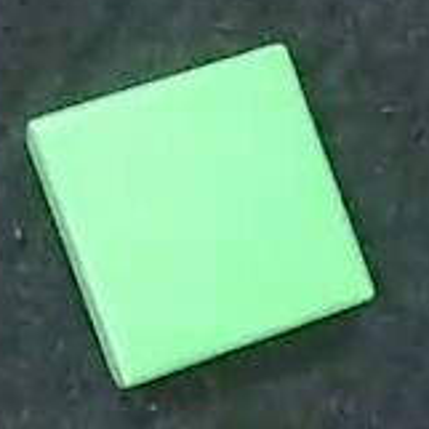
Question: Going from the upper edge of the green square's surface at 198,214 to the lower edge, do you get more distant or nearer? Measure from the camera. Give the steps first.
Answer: Normal (right, down, forward): (0.19, -0.19, -0.96)
Result: nearer

